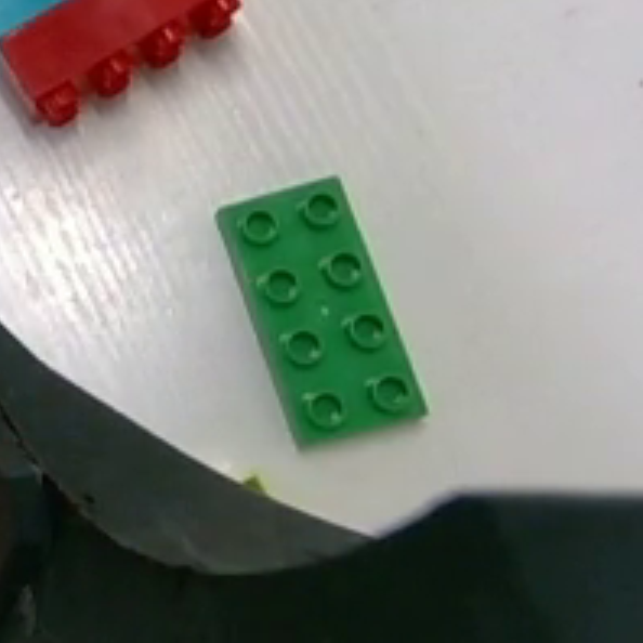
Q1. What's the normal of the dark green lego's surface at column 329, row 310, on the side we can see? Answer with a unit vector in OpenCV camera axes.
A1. [0.23, -0.08, -0.97]

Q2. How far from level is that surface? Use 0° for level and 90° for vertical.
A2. 2°

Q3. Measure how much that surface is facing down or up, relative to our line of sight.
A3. 5° up

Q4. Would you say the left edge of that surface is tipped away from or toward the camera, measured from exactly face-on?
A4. Toward the camera

